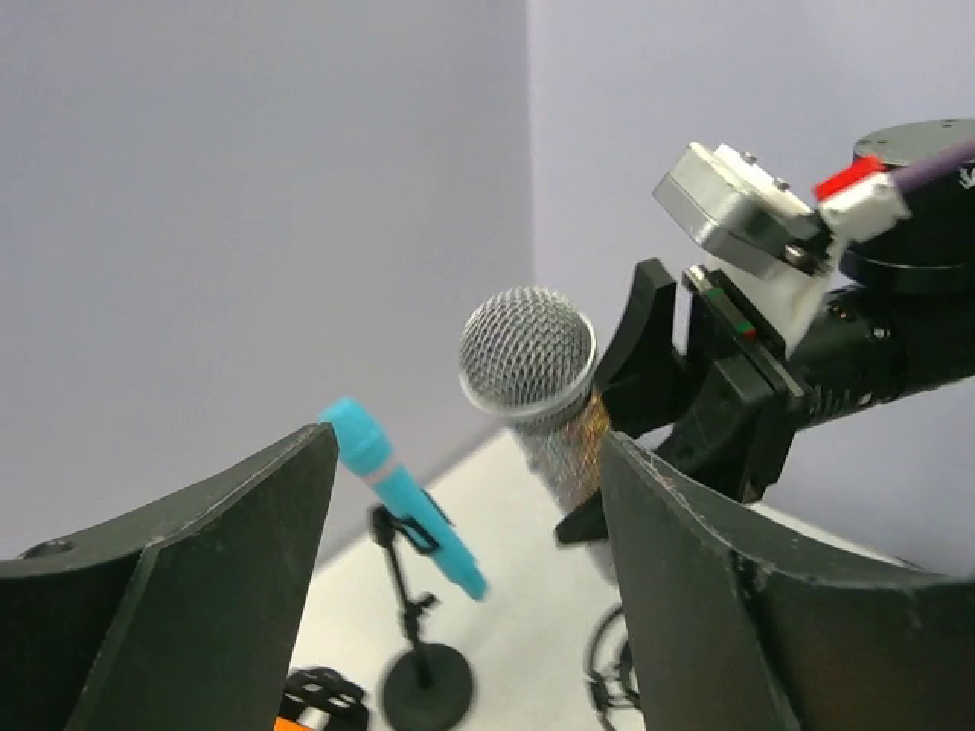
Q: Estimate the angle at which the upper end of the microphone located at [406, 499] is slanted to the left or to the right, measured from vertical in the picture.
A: 39° left
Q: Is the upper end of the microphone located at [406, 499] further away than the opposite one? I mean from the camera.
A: no
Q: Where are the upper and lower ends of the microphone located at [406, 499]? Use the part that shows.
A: [330, 405] and [485, 595]
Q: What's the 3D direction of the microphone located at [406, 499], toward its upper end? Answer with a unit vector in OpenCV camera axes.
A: (-0.54, -0.78, -0.31)
